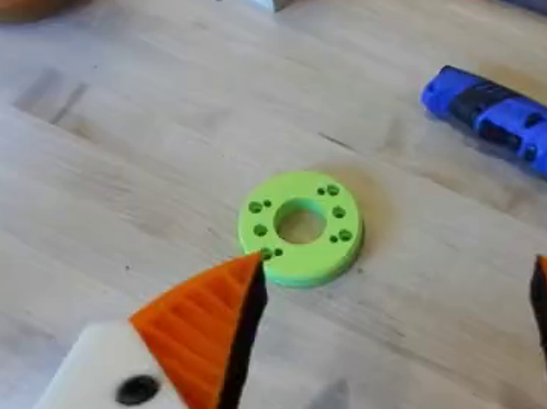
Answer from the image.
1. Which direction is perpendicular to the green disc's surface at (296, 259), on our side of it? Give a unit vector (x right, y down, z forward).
[-0.14, -0.48, -0.87]
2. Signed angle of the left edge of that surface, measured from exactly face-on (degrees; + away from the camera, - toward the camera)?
7
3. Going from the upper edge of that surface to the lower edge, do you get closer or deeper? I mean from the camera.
closer
